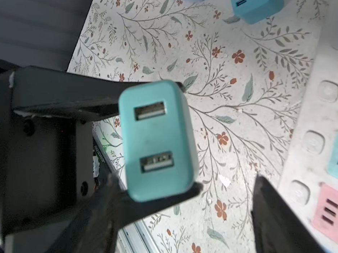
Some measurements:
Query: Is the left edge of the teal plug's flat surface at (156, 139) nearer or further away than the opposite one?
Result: further away
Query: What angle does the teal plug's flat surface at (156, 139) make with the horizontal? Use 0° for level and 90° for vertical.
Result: 38°
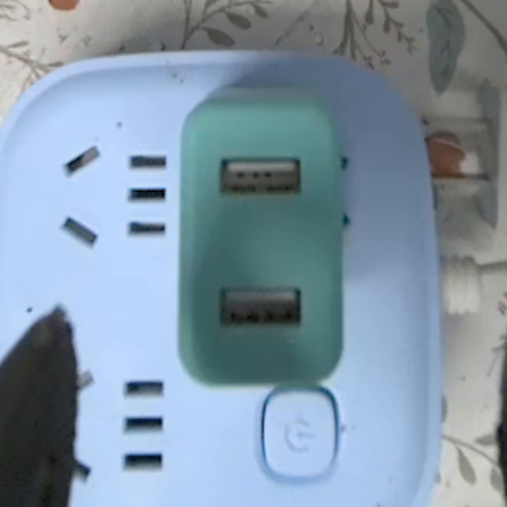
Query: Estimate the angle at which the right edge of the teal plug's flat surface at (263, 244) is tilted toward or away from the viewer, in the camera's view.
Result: 1° toward
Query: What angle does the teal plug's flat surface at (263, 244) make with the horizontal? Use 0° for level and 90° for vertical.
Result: 2°
